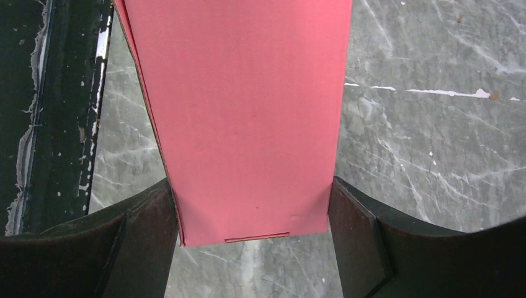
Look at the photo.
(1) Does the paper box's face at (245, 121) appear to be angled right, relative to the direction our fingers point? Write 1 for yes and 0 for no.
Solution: 1
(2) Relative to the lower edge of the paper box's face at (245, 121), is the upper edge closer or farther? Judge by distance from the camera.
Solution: Closer.
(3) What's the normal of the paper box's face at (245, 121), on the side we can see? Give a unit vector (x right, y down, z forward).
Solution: [0.11, 0.45, -0.89]
